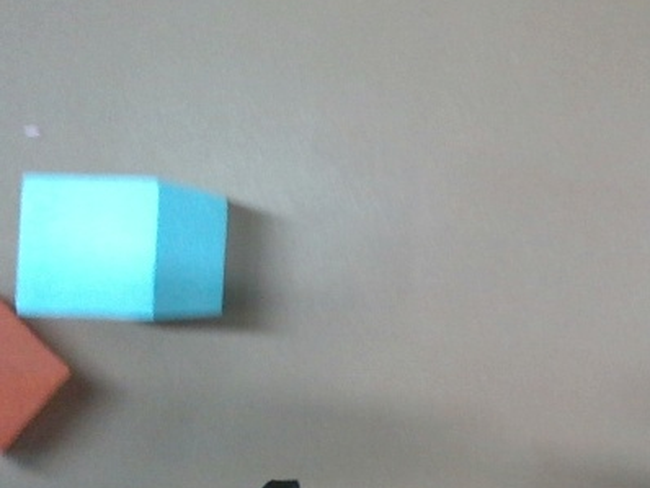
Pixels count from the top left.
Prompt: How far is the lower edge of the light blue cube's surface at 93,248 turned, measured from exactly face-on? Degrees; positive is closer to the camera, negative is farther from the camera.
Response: 5

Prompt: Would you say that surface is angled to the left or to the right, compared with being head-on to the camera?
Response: to the left

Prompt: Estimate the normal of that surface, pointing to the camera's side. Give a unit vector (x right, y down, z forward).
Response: [-0.33, -0.08, -0.94]

